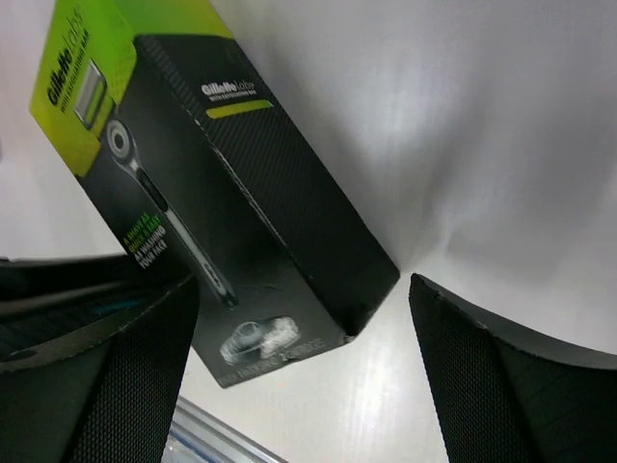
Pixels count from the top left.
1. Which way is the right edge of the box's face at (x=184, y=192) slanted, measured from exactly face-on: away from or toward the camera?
toward
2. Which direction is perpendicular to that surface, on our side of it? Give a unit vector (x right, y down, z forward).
(-0.51, 0.36, -0.78)
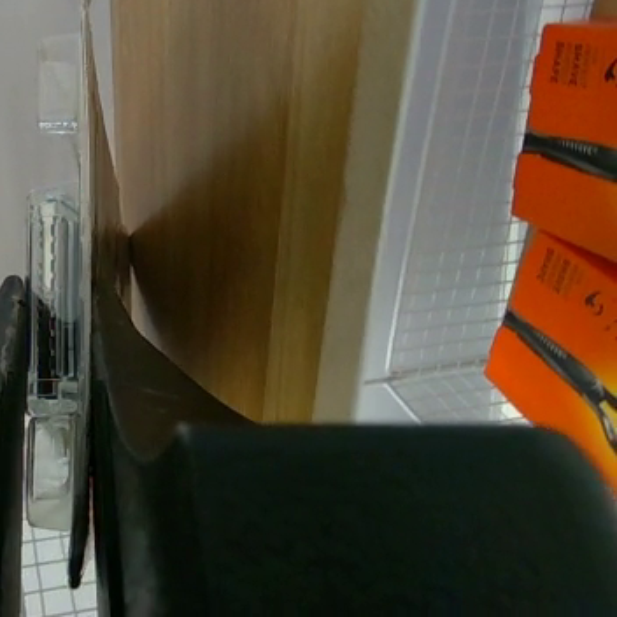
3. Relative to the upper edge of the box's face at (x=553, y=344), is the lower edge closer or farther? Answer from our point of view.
farther
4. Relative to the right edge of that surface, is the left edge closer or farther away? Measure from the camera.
farther away
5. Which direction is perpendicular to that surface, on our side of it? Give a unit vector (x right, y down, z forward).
(-0.89, 0.15, -0.44)
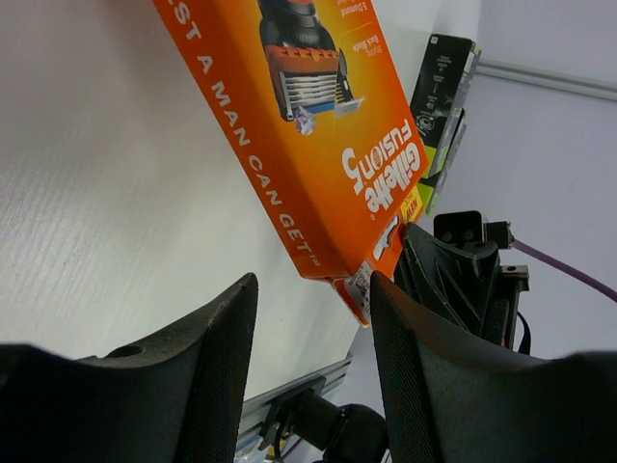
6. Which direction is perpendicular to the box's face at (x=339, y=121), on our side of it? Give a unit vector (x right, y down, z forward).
(0.73, -0.06, -0.68)
